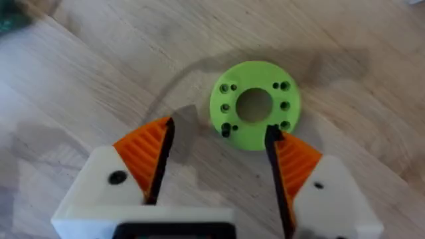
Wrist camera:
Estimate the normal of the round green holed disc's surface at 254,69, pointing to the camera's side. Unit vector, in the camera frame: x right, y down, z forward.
[-0.09, 0.18, -0.98]
